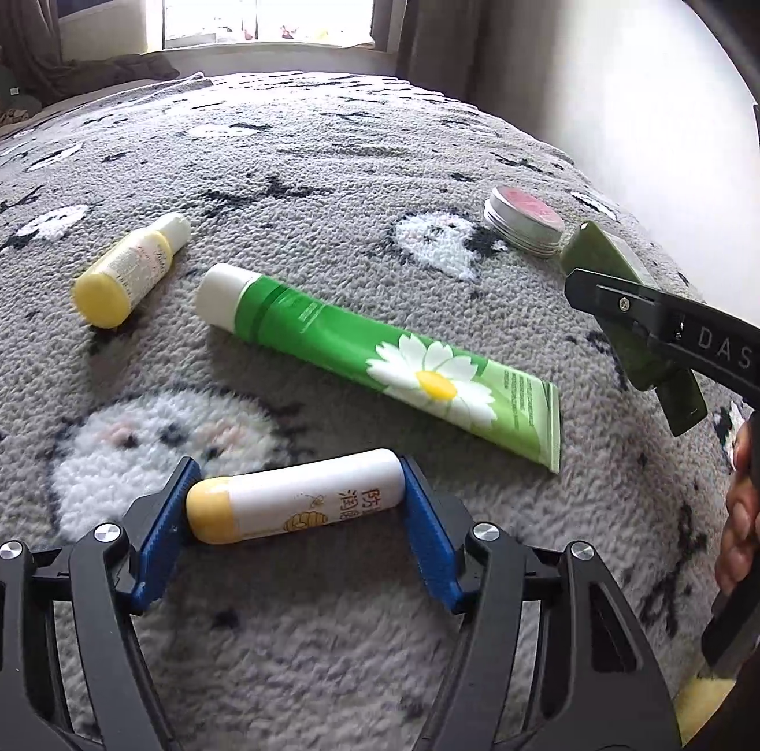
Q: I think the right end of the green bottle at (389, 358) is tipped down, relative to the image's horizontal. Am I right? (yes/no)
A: yes
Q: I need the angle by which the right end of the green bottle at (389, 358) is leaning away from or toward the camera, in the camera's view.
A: 7° away
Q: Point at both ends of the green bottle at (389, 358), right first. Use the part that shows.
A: (572, 439) and (199, 286)
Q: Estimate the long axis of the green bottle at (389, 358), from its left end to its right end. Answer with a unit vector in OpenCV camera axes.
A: x=0.93, y=0.37, z=0.08
